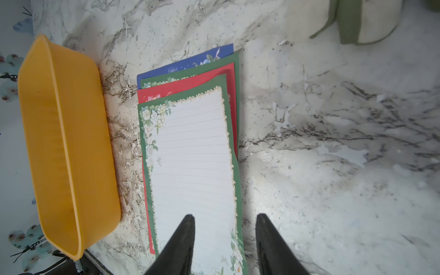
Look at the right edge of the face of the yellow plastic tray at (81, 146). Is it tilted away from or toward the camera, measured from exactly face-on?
away from the camera
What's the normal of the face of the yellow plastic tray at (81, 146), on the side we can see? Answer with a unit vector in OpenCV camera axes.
(0.95, -0.15, -0.27)
